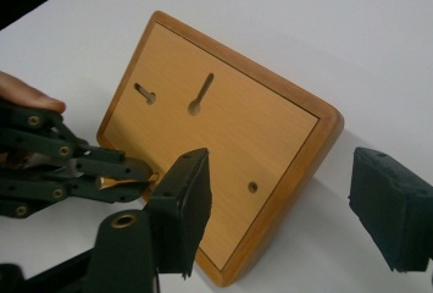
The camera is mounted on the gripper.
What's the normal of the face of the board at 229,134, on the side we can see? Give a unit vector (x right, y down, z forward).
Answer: [-0.60, -0.05, -0.80]
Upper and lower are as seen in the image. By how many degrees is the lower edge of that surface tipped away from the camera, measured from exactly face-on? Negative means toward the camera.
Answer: -6
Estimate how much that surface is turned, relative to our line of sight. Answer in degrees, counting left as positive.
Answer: 34
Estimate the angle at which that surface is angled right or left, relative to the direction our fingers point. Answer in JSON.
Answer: {"direction": "left", "degrees": 30}
